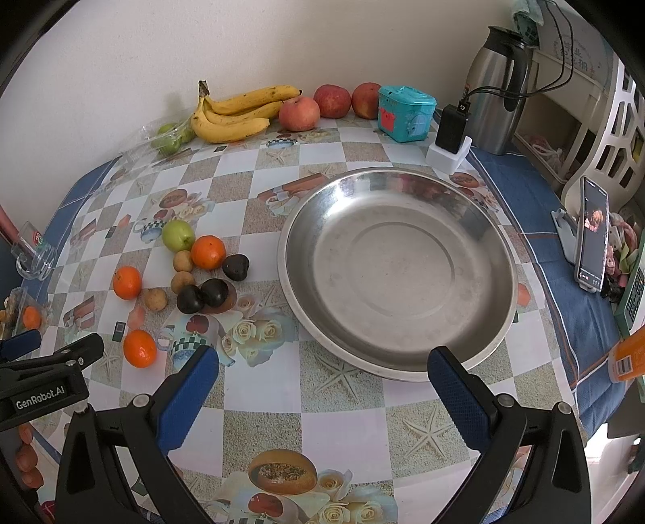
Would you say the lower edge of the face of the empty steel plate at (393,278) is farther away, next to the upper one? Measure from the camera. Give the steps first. Normal (right, down, forward): [-0.05, -0.55, -0.84]
Result: No
